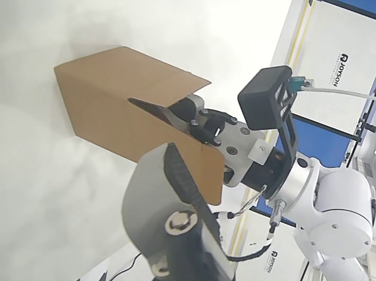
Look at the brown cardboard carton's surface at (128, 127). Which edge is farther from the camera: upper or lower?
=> The lower edge
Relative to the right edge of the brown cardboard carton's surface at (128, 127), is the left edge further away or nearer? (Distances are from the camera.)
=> Further away
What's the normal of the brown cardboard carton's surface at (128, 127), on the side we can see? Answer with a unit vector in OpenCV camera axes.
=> [-0.55, 0.55, -0.63]
